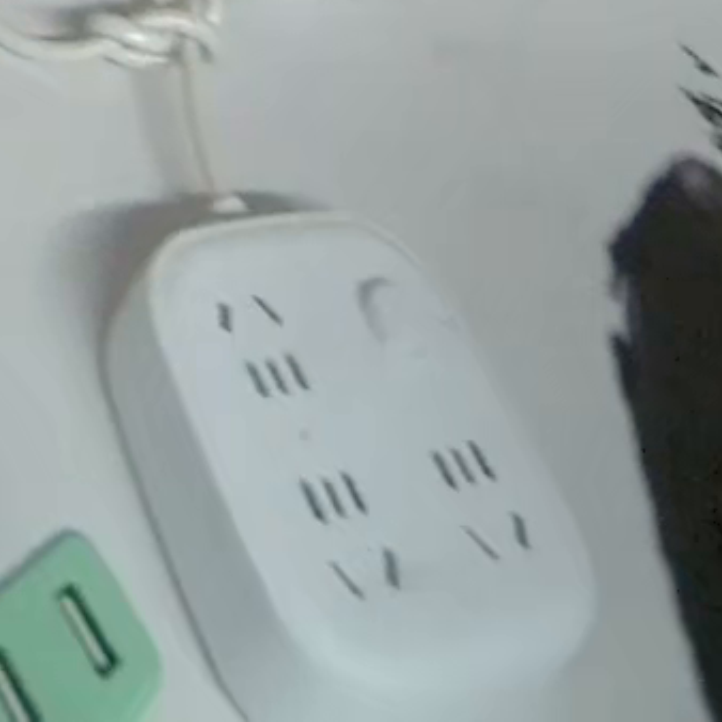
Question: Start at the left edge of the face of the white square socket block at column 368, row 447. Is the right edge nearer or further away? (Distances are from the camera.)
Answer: Further away

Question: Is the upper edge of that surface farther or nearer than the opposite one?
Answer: Farther

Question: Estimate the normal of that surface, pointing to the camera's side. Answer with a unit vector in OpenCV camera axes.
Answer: [0.52, -0.52, -0.68]

